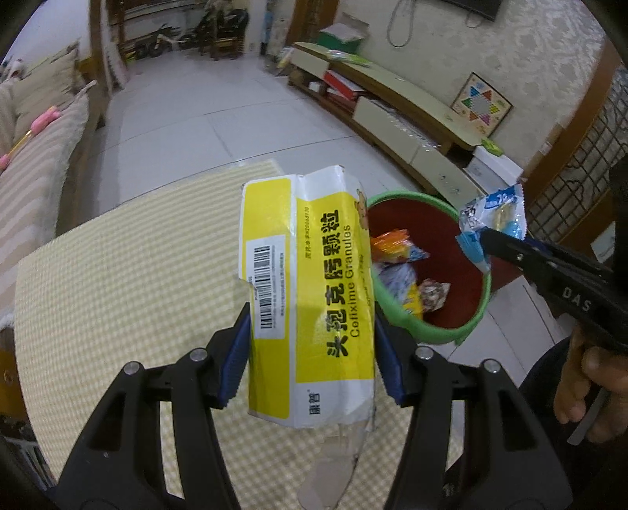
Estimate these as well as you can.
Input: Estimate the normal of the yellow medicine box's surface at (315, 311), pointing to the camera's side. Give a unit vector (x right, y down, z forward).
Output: [-0.11, -0.31, -0.94]
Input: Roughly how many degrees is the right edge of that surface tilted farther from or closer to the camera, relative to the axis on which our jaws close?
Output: 8 deg closer to the camera.
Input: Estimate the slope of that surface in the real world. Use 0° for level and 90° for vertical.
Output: 22 deg.
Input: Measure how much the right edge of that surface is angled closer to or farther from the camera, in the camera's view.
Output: 6 deg closer to the camera.
